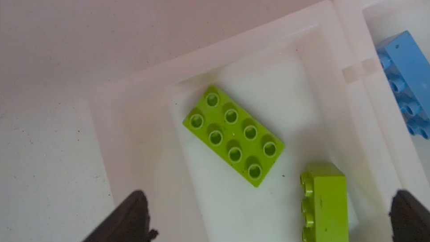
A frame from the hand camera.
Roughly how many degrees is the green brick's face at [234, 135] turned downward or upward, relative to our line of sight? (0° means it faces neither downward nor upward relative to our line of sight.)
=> down by 7 degrees
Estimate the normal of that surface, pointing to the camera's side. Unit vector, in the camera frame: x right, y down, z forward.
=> x=-0.11, y=0.07, z=-0.99
